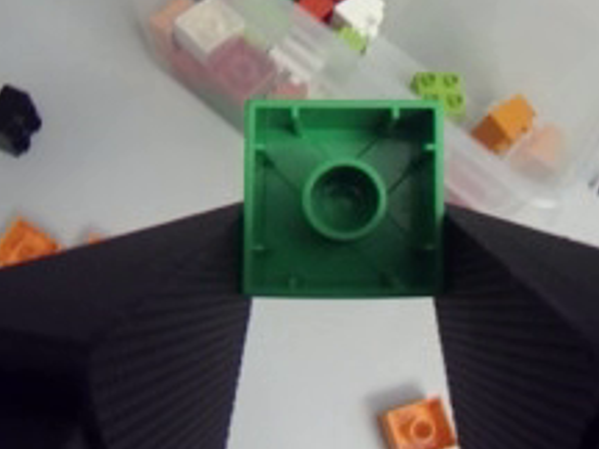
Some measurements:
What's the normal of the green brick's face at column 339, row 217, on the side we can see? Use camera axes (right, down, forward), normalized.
x=0.00, y=-0.18, z=-0.98

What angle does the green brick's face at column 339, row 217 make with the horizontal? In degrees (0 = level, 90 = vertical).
12 deg.

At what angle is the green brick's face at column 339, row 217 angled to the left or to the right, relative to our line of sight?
Right by 4 deg.

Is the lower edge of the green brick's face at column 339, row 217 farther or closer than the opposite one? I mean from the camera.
Closer.

